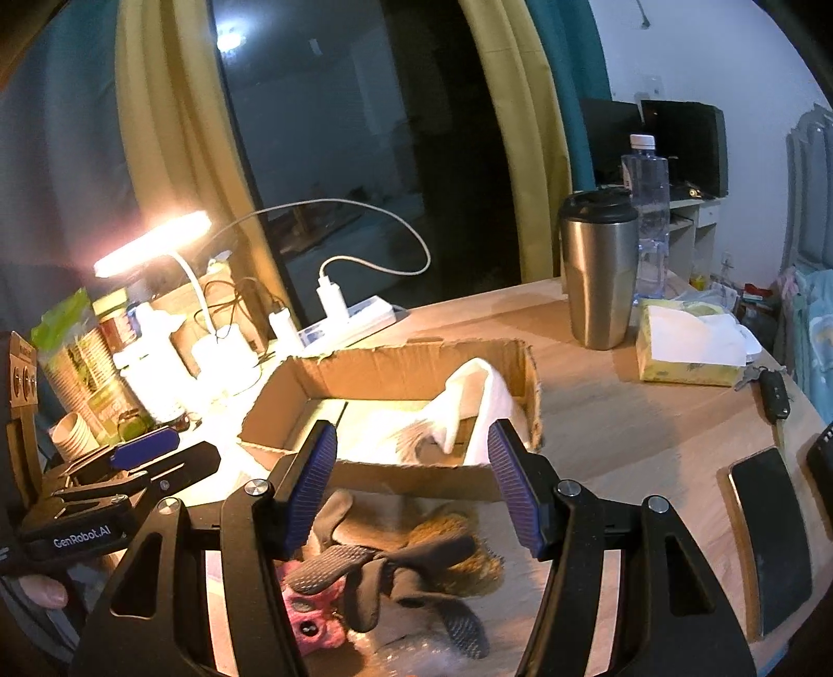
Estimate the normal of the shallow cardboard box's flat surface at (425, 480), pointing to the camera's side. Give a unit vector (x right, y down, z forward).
x=-0.16, y=0.70, z=-0.69
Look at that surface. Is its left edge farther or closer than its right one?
Farther.
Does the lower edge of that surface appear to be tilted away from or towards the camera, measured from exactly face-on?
Away.
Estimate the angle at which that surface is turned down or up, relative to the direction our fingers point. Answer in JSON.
{"direction": "down", "degrees": 31}
